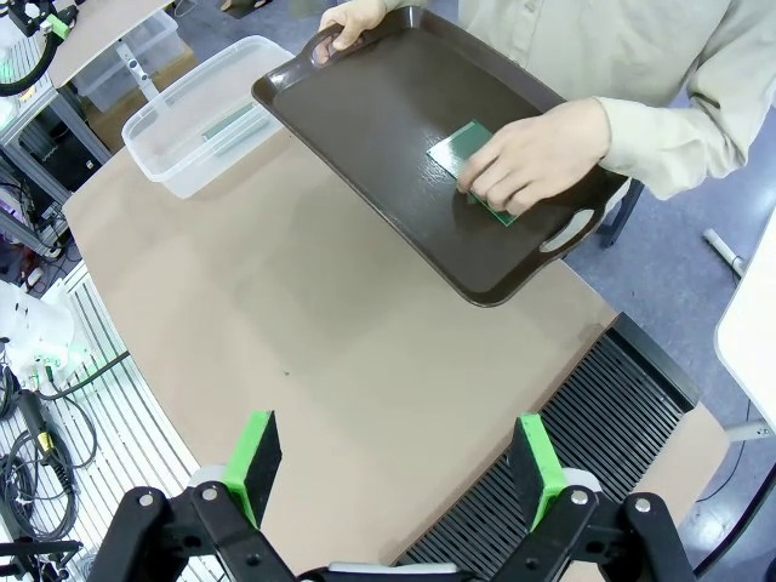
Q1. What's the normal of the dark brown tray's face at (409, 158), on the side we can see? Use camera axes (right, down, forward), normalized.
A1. (-0.05, -0.35, -0.94)

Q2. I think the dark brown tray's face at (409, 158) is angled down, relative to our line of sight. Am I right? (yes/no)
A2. no

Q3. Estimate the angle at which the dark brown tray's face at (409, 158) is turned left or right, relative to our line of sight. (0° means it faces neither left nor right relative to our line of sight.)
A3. 0°

